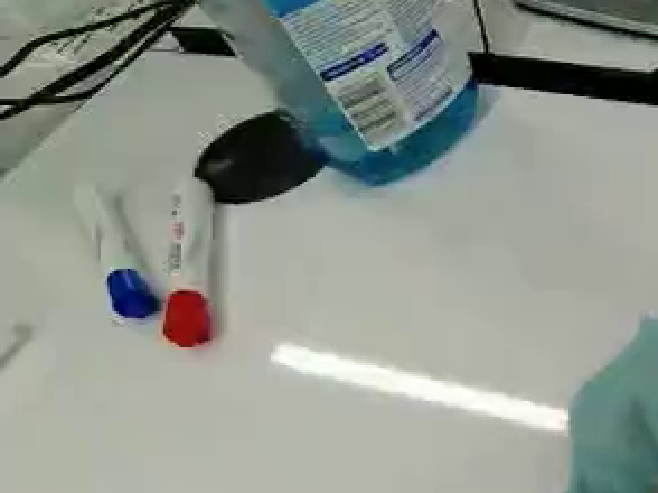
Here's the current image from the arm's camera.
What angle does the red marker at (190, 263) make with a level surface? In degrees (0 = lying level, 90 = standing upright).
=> 2°
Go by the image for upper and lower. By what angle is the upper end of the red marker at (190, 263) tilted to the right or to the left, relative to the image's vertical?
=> 2° right
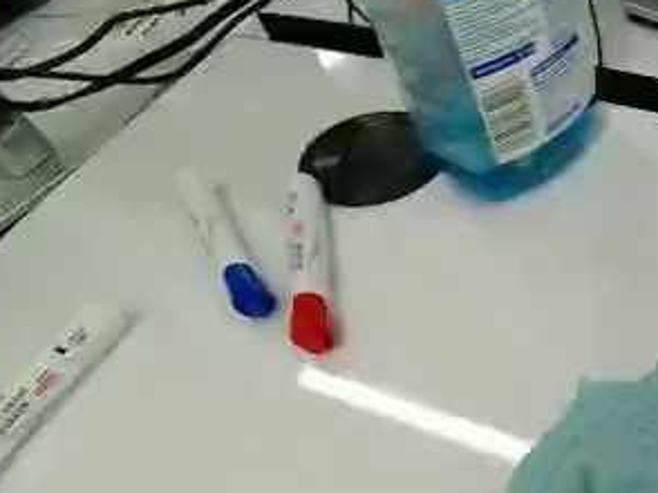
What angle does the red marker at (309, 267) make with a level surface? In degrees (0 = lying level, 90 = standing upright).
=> 1°
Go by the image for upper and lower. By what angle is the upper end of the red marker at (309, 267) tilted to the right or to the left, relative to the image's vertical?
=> 2° left
